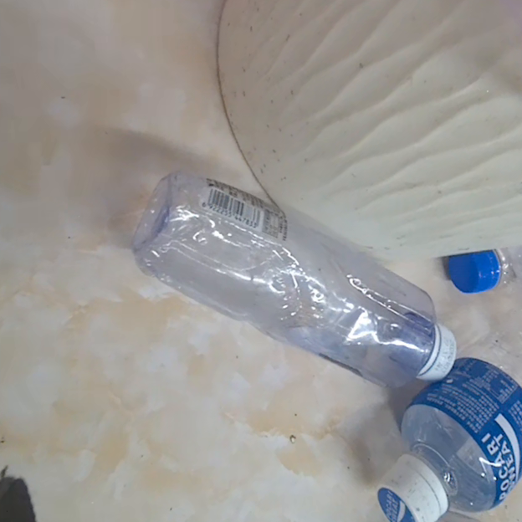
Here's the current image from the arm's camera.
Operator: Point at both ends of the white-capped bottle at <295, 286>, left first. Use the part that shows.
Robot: <145, 210> and <451, 365>
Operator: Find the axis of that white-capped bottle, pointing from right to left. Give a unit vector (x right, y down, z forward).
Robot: (-0.84, -0.40, -0.35)
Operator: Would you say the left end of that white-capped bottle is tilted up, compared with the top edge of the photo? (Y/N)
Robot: Y
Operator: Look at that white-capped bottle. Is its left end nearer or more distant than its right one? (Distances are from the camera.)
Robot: nearer
